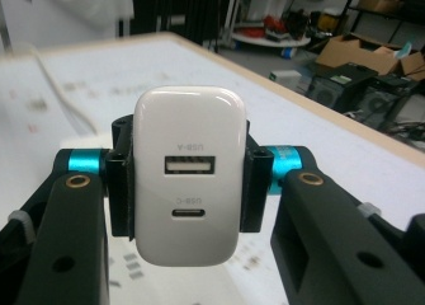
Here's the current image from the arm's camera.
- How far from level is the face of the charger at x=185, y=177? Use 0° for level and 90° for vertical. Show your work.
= Normal (right, down, forward): (0.17, 0.13, -0.98)
Up: (0.18, -0.77, -0.61)
Result: 59 deg.
